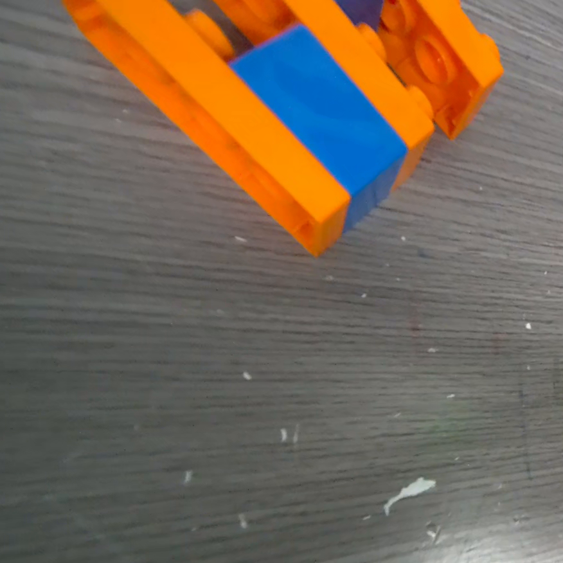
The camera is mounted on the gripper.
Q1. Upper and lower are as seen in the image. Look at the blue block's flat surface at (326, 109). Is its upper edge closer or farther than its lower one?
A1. farther

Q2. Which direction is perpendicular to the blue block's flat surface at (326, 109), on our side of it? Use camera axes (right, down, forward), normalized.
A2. x=-0.03, y=-0.20, z=-0.98

